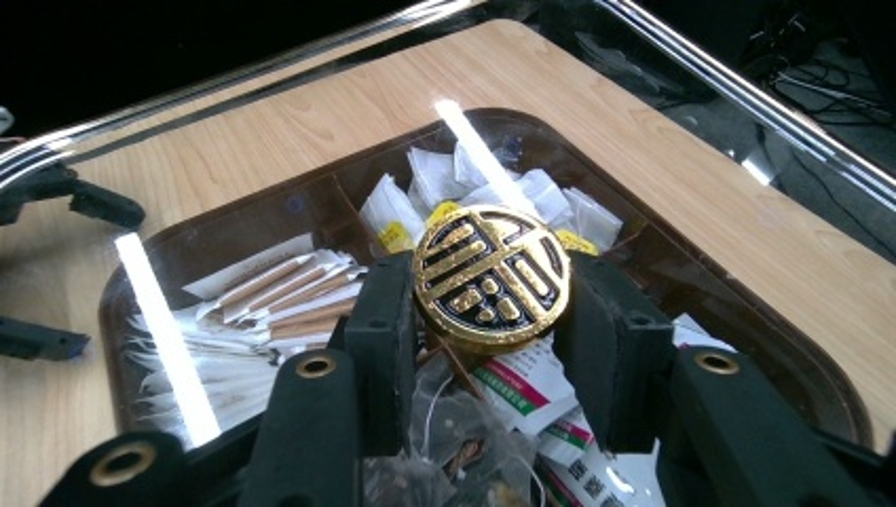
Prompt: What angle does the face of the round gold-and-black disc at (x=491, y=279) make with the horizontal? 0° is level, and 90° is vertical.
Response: 8 degrees

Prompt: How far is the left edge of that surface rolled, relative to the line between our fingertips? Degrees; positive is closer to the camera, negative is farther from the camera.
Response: -5

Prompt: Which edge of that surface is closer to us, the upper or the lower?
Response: Lower

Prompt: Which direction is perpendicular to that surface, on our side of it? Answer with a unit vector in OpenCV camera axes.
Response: (-0.07, -0.50, -0.86)

